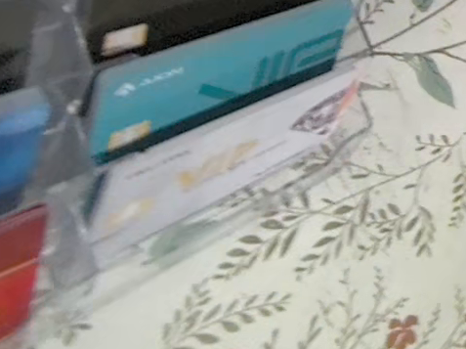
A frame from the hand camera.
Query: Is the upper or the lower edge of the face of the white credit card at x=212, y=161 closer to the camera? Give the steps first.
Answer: Normal (right, down, forward): [0.52, 0.75, -0.41]
Result: upper
